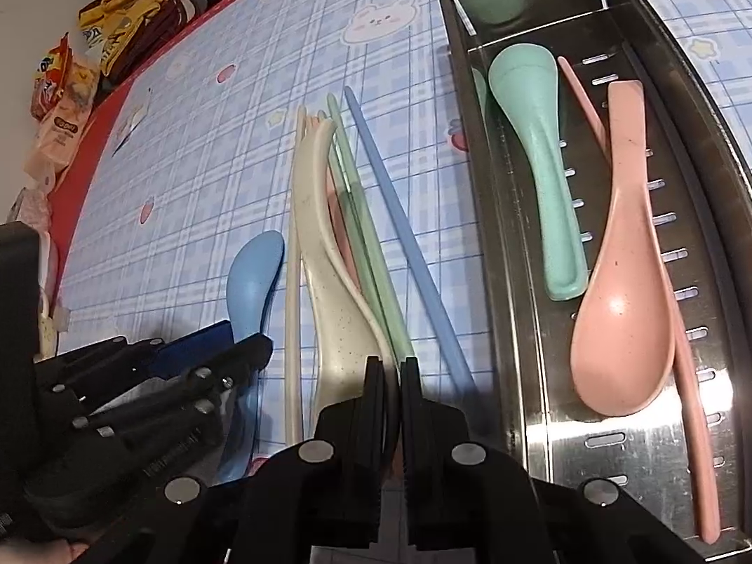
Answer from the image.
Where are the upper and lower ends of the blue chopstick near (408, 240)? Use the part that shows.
(344, 86) and (469, 396)
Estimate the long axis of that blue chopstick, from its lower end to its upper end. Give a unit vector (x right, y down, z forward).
(-0.27, -0.82, 0.50)
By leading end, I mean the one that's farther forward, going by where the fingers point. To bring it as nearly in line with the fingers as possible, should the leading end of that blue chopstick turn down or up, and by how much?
turn it down by 41 deg
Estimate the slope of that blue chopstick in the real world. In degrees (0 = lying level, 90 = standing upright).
1 deg
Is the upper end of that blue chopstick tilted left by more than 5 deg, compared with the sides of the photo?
yes
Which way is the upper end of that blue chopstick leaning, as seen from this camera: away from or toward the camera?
away
